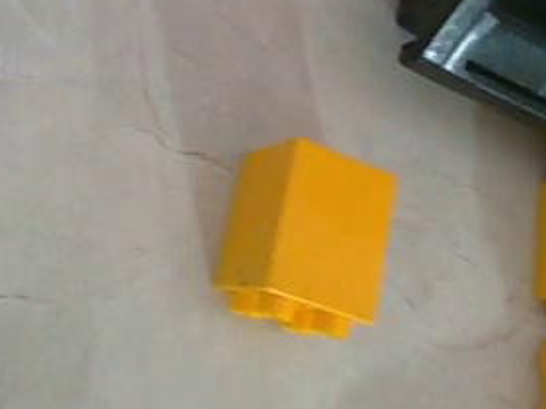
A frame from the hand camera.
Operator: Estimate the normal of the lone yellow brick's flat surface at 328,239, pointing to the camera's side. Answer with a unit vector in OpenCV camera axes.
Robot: [0.46, -0.09, -0.89]
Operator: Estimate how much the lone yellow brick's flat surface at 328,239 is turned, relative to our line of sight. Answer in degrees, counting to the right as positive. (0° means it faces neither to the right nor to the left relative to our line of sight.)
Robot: 31
